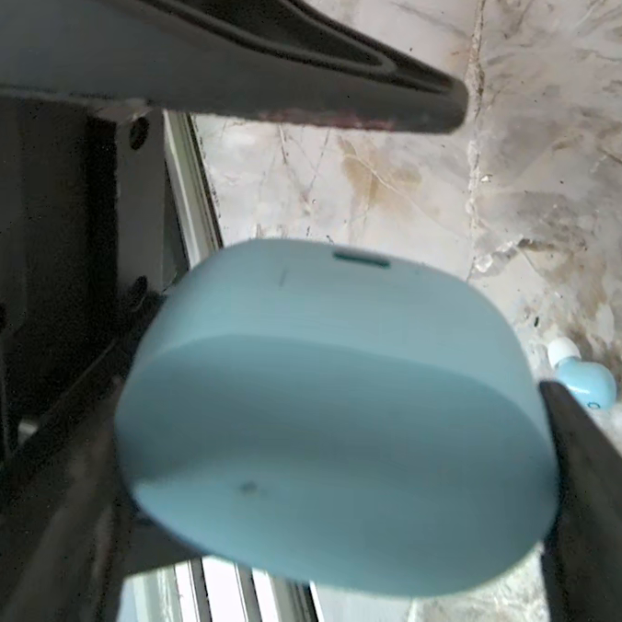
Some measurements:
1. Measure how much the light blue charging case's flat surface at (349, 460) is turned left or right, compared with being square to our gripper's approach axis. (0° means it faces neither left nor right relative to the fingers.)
Left by 5°
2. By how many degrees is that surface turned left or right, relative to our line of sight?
Left by 5°
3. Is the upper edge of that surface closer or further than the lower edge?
Closer
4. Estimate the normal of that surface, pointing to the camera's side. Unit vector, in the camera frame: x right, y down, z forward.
(-0.11, 0.60, -0.79)
